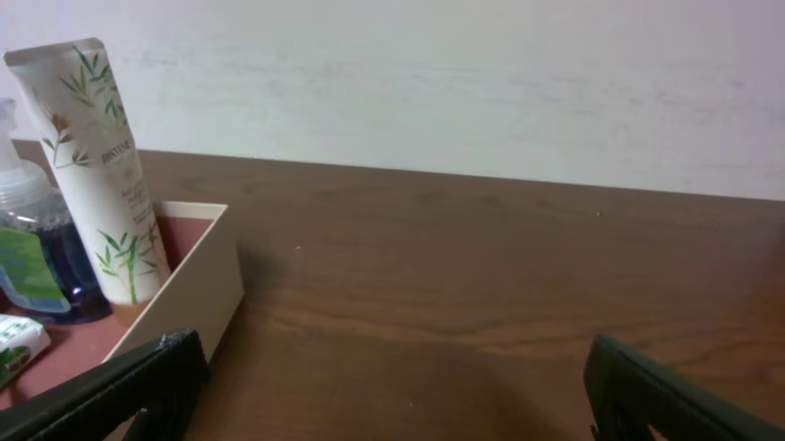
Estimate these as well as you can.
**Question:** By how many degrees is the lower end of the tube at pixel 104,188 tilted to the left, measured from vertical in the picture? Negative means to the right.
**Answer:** -21

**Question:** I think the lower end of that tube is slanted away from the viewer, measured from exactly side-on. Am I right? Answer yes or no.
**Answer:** yes

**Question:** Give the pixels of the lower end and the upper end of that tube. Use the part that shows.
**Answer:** 151,315 and 47,38

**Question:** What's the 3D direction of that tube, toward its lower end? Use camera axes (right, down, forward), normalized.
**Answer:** [0.02, 0.89, 0.46]

